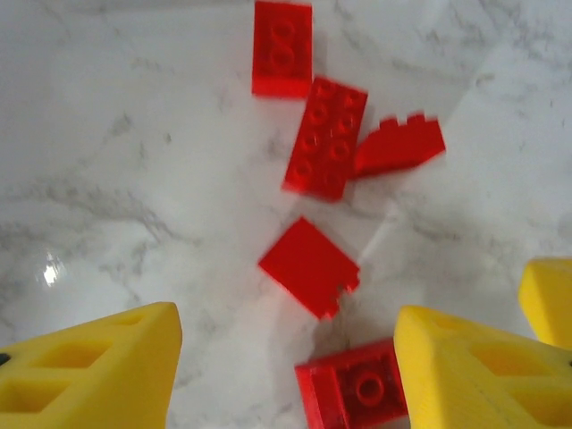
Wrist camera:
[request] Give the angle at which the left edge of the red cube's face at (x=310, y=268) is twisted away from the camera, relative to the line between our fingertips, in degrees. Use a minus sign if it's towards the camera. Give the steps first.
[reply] Normal (right, down, forward): [0.13, -0.16, -0.98]
Line between the fingertips: [1.00, 0.01, -0.01]
Result: -8
